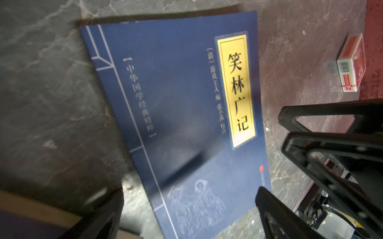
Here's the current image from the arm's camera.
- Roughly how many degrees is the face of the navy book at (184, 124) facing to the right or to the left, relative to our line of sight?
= right by 26 deg
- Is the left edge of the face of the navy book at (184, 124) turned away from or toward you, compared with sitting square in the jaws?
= toward
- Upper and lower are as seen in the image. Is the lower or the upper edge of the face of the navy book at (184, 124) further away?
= lower
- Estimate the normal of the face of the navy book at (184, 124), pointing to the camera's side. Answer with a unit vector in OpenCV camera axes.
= [0.47, 0.15, -0.87]
